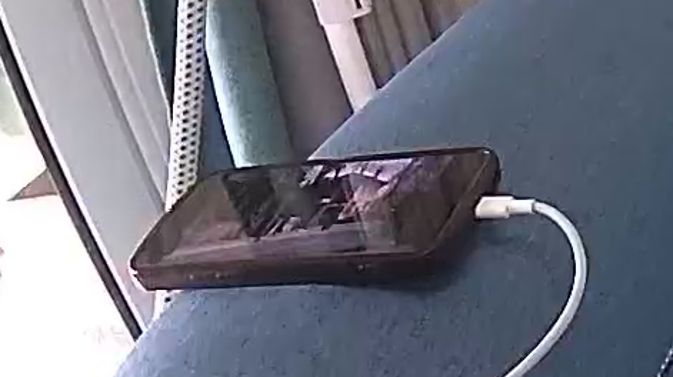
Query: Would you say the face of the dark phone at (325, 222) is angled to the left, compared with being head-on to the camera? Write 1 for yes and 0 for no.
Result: 1
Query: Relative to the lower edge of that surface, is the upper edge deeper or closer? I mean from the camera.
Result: Deeper
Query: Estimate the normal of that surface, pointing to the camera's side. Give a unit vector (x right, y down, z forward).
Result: x=-0.33, y=-0.83, z=-0.45
